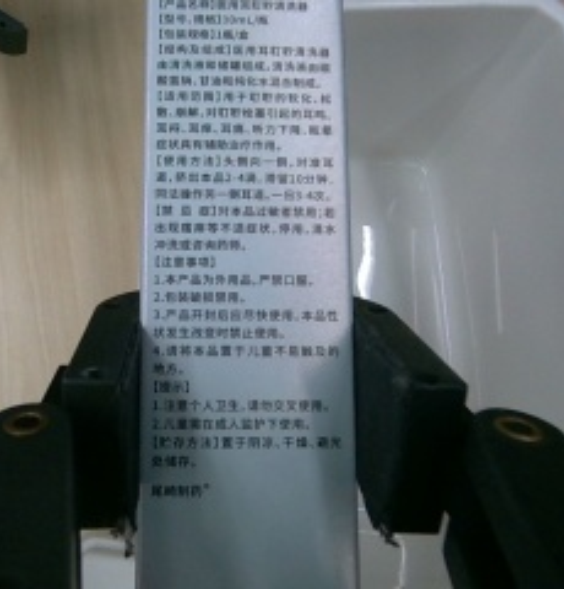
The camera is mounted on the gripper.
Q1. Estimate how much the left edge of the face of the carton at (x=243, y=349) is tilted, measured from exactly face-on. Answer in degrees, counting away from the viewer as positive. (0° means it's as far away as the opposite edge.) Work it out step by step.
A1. Normal (right, down, forward): x=0.19, y=-0.16, z=-0.97
Result: -7

